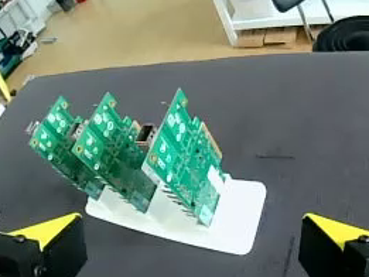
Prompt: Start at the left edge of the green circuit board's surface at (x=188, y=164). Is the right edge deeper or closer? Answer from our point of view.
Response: Deeper.

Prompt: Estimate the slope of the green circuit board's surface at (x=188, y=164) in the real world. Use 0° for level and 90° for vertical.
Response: 90 degrees.

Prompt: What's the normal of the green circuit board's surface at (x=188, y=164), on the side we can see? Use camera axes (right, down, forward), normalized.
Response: x=0.84, y=0.06, z=-0.53

